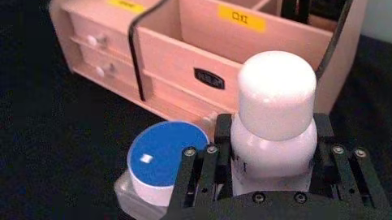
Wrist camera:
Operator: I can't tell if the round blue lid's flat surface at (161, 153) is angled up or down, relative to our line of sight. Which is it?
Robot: Up.
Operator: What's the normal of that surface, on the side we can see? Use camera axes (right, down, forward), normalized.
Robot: x=-0.06, y=-0.71, z=-0.71
